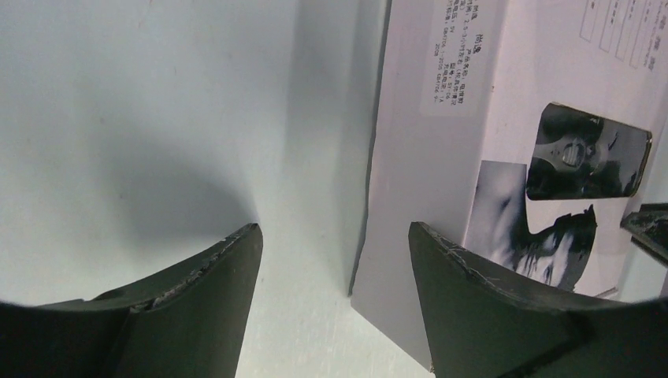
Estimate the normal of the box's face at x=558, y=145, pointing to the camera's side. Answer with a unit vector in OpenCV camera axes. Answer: x=0.54, y=0.20, z=-0.81
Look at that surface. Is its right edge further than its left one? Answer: yes
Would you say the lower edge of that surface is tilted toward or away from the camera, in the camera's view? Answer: away from the camera
